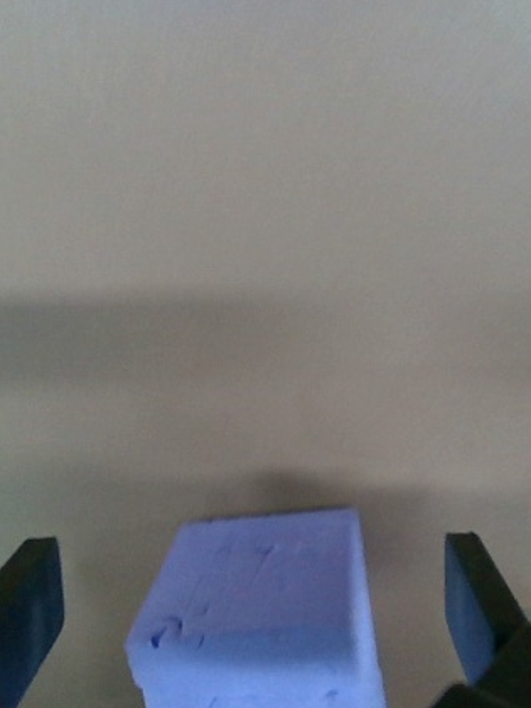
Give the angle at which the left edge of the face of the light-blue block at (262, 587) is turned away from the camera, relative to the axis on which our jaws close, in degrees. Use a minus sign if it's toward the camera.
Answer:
5
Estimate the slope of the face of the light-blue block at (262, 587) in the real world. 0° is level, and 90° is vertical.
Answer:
85°
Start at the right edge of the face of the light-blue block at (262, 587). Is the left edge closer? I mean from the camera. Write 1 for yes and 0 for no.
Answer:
0
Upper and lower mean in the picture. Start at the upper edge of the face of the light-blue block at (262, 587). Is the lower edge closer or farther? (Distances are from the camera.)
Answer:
closer
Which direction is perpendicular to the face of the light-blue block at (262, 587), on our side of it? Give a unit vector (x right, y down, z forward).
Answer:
(-0.11, -0.97, -0.20)
